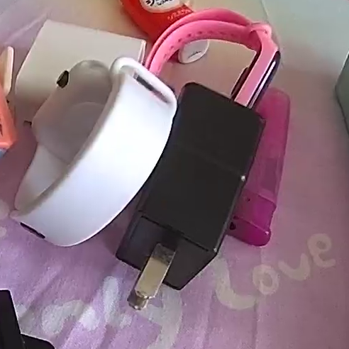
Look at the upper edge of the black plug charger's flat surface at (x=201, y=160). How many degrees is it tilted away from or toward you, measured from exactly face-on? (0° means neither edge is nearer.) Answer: away by 30 deg
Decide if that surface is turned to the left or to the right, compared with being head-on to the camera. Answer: right
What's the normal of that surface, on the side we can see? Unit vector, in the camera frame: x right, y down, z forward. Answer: (0.28, -0.44, -0.85)
